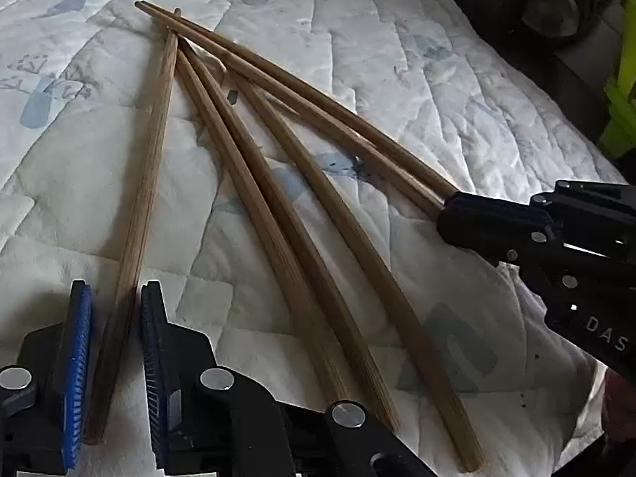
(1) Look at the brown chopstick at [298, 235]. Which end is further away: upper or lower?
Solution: upper
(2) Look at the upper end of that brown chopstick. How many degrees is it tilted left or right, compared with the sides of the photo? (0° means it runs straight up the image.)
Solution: 28 degrees left
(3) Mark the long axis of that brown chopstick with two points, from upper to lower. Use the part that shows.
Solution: [182, 46] and [389, 433]
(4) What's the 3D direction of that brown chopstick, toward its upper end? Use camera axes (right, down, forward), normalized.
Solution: [-0.46, -0.79, 0.40]
